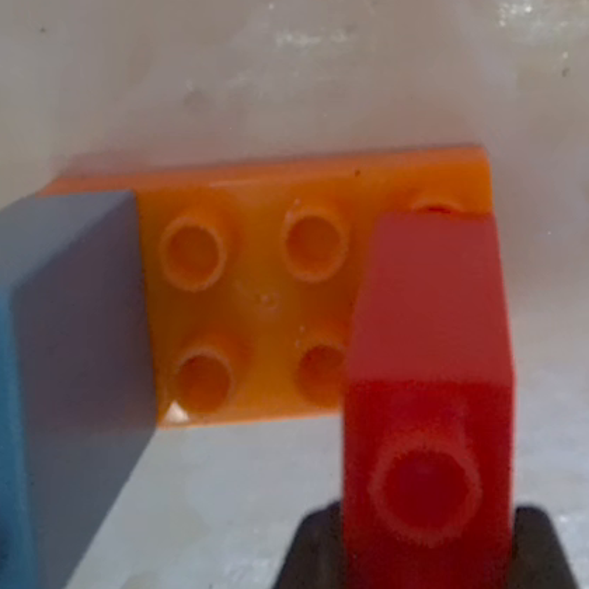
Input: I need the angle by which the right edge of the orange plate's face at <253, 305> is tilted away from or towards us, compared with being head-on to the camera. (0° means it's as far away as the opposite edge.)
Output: towards by 10 degrees
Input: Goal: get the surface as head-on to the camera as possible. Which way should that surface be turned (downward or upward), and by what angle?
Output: turn it up by 16 degrees
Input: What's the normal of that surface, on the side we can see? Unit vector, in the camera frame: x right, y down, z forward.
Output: (-0.13, 0.27, -0.95)
